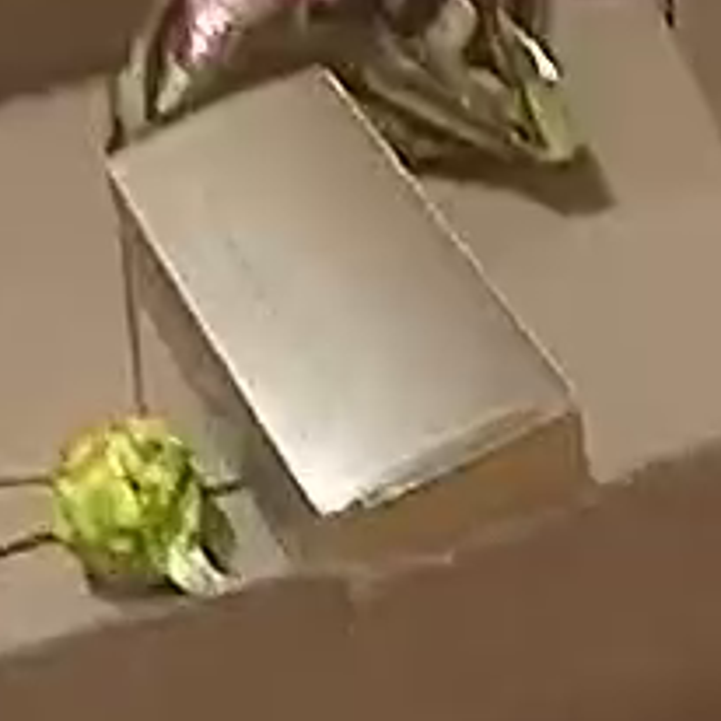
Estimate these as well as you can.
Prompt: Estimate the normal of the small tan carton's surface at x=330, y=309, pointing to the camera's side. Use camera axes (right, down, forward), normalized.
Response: [-0.13, -0.69, -0.71]

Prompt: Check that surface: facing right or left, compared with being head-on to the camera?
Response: left

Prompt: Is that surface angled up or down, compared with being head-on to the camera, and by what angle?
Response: up by 45°

